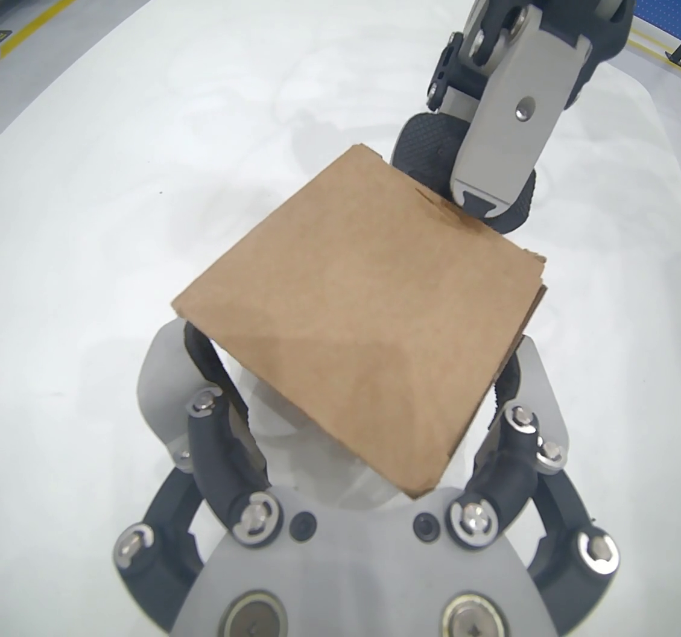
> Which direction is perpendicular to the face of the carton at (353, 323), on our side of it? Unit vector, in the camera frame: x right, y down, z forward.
(0.13, -0.29, -0.95)
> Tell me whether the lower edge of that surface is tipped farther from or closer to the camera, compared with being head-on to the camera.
Closer to the camera.
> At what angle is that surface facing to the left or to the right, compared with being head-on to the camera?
To the right by 10°.
